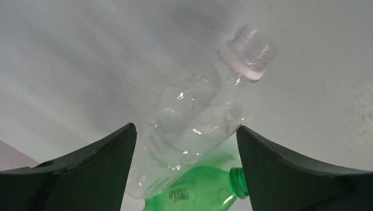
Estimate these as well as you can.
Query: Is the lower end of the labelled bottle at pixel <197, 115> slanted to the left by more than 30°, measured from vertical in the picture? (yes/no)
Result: yes
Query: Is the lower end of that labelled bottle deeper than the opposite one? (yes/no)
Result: yes
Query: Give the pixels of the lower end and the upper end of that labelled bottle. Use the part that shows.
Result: <131, 197> and <262, 34>
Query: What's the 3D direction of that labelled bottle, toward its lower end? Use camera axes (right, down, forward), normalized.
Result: [-0.47, 0.66, 0.58]
